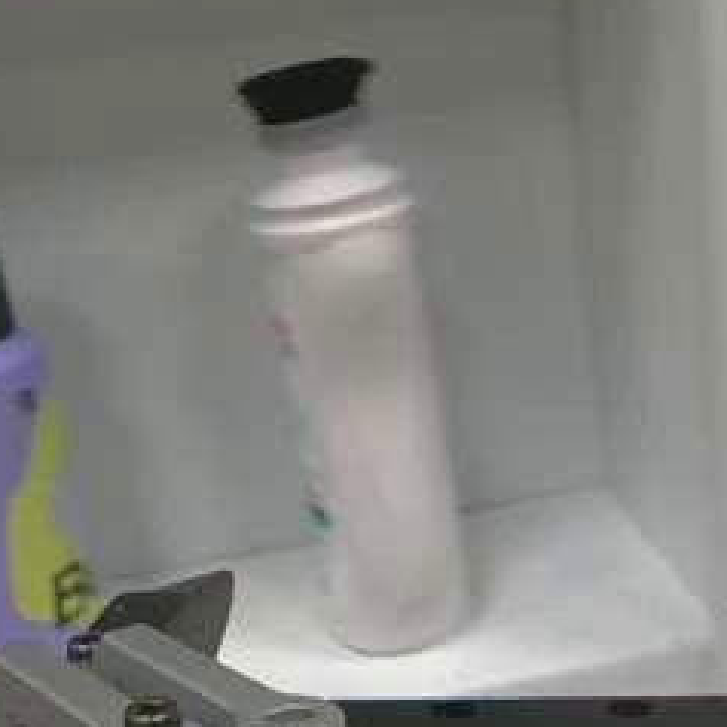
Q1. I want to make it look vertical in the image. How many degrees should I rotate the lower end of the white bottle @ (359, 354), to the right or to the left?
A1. turn it to the left by 11°

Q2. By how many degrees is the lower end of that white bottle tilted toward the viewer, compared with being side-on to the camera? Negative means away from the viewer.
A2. -18

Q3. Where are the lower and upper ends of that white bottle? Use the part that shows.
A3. (416, 648) and (303, 63)

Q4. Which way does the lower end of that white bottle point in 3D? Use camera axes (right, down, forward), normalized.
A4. x=0.18, y=0.94, z=0.31

